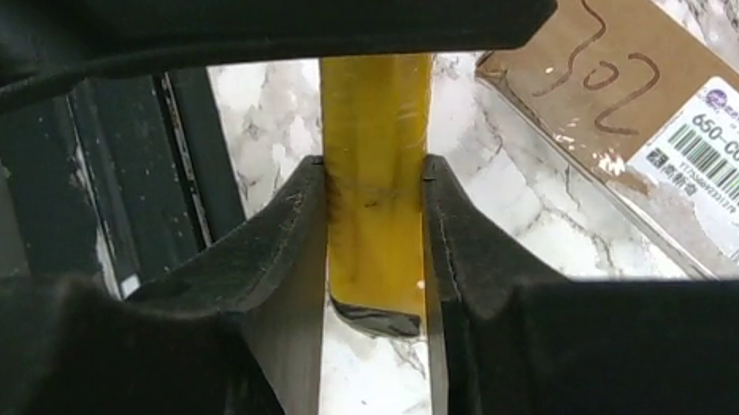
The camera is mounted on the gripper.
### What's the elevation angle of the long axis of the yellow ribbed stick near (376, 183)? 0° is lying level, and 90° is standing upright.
27 degrees

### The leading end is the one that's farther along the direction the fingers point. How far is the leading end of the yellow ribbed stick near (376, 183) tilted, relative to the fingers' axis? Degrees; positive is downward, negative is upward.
-69

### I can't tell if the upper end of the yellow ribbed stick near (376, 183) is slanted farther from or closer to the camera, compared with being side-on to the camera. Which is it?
closer

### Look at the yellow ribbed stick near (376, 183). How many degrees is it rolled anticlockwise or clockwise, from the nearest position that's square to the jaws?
3 degrees clockwise

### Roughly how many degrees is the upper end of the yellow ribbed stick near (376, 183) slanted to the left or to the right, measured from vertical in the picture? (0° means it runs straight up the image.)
1 degree right

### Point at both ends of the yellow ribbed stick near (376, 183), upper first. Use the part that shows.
(378, 54) and (374, 320)

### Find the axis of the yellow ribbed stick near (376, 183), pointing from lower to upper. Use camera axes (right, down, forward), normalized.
[0.00, -0.76, -0.64]

